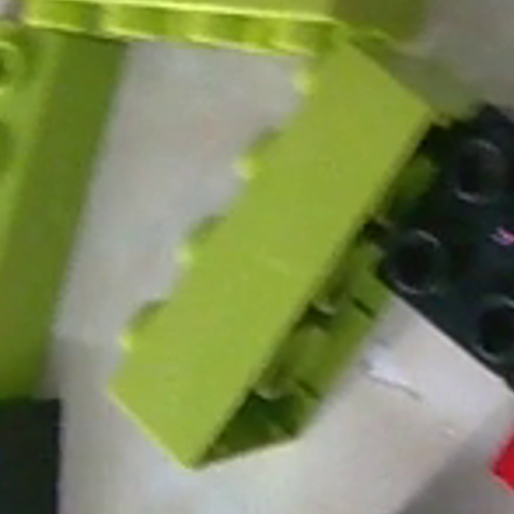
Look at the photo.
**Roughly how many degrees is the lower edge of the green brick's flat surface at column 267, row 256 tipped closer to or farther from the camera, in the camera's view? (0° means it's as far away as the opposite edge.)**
closer by 1°

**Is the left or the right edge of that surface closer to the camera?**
right

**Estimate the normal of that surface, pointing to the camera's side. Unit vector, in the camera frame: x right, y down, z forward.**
(-0.53, -0.01, -0.85)

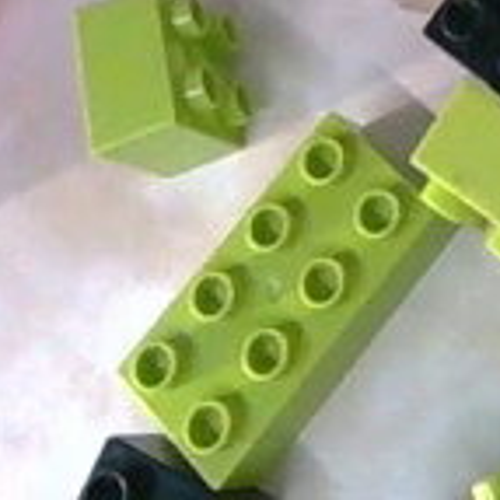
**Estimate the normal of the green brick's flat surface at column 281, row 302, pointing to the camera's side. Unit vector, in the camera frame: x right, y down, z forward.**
(-0.40, -0.12, -0.91)

